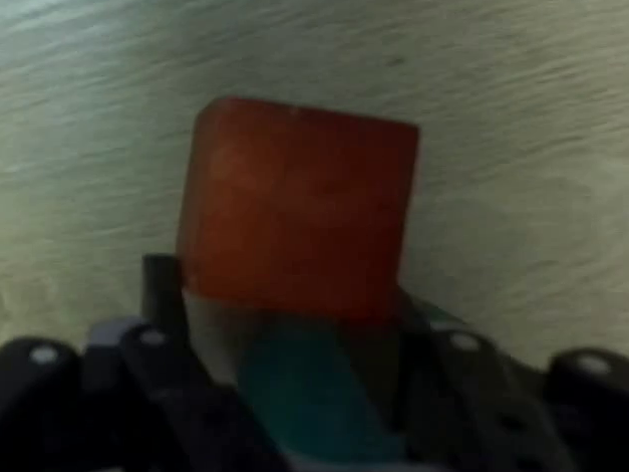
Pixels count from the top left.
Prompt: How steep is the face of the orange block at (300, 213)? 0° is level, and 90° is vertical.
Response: 7°.

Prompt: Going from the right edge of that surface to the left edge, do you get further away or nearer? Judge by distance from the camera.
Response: Nearer.

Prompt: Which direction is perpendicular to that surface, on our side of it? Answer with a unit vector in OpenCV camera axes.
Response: [0.22, 0.02, -0.98]

